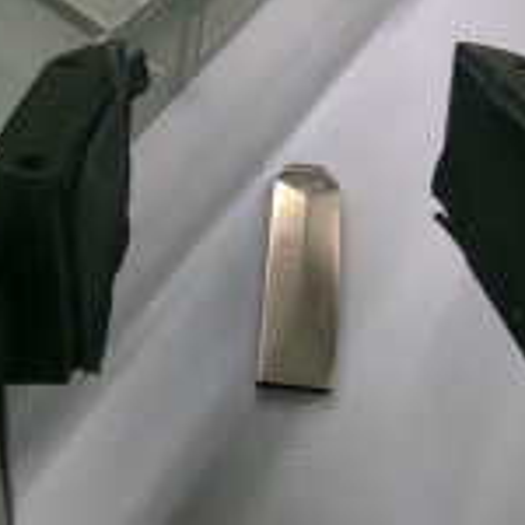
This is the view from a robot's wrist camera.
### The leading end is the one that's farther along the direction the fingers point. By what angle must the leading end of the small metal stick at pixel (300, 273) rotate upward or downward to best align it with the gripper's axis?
turn it 43° down

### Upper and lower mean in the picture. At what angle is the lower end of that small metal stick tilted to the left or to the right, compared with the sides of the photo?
2° left

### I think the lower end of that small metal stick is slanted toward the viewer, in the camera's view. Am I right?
yes

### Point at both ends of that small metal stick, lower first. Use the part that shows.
(297, 387) and (303, 165)

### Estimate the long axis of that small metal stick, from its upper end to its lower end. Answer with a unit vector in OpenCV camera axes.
[-0.06, 0.95, -0.31]

